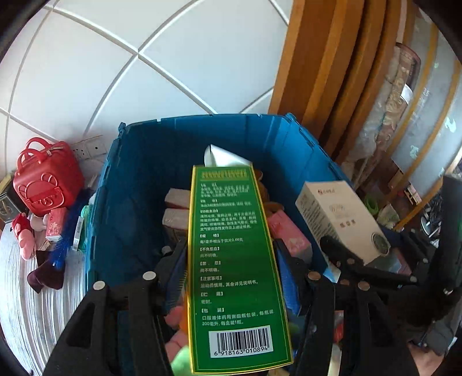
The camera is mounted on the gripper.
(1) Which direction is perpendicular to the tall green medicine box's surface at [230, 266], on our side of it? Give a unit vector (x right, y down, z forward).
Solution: (0.05, -0.75, -0.66)
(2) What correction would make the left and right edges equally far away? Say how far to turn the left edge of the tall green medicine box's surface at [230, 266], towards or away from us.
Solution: Turn it away from us by 3°.
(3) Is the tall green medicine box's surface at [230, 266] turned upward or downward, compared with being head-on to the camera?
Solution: Up.
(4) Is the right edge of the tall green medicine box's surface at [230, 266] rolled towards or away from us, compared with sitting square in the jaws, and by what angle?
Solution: Away by 2°.
